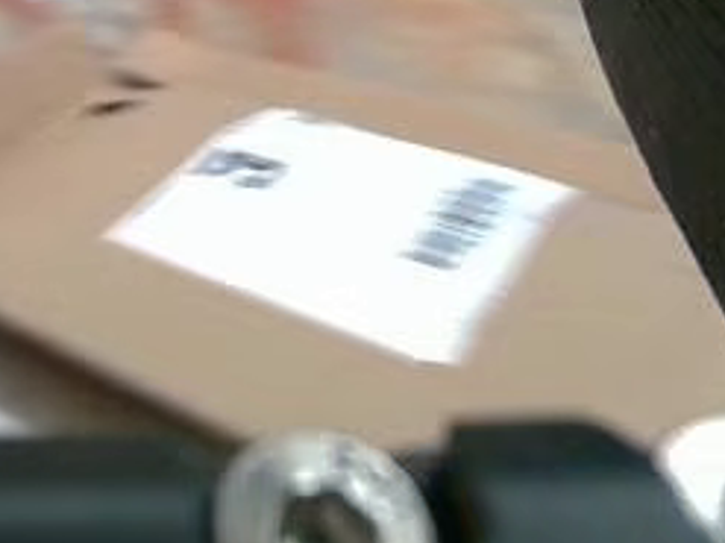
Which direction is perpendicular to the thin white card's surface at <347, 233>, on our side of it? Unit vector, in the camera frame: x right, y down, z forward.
x=-0.04, y=-0.81, z=-0.59
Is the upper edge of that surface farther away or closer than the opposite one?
Farther away.
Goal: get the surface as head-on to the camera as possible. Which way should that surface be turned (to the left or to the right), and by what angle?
Turn it 5 degrees right.
